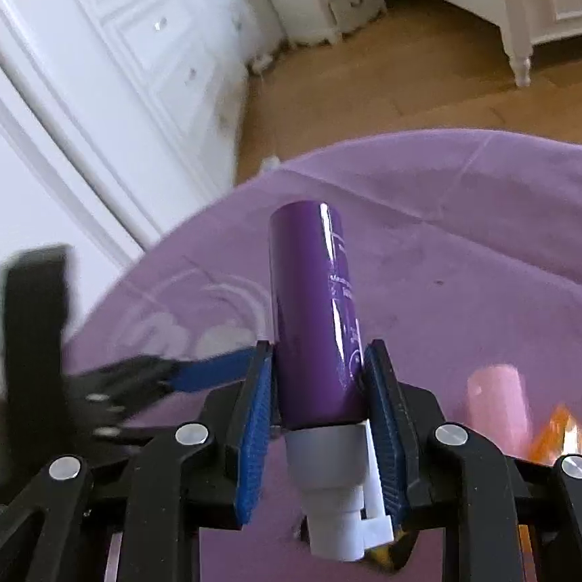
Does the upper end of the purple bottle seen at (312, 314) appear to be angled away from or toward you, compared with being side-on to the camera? away
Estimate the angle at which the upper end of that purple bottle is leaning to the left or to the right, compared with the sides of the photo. left by 6°
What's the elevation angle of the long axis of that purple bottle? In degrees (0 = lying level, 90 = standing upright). 13°
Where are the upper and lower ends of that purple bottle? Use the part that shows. (300, 201) and (324, 426)
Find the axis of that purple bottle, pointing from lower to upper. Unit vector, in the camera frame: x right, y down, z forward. (-0.07, -0.89, 0.45)
